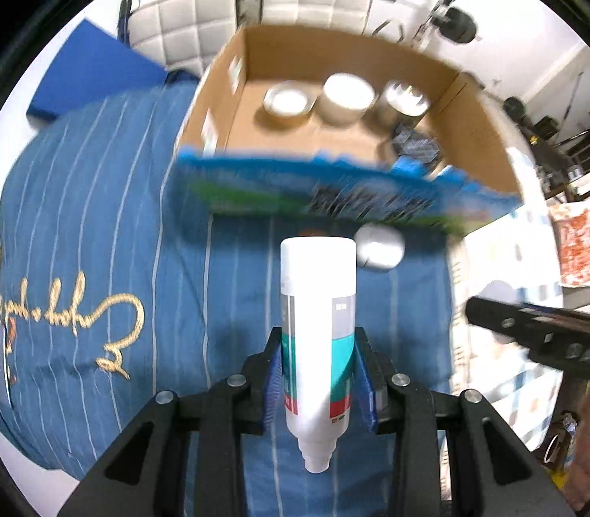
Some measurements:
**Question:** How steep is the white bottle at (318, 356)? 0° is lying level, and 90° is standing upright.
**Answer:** 15 degrees

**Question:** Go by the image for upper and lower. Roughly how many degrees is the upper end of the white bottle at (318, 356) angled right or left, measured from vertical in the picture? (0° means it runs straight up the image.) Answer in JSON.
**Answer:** {"direction": "right", "degrees": 1}

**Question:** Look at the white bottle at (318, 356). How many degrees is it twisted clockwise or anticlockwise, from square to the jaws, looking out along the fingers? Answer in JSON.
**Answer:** {"direction": "none", "degrees": 0}

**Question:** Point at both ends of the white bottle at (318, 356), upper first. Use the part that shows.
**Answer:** (319, 236) and (316, 473)

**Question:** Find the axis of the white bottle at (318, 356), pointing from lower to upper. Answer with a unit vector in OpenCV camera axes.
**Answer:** x=0.00, y=-1.00, z=-0.04

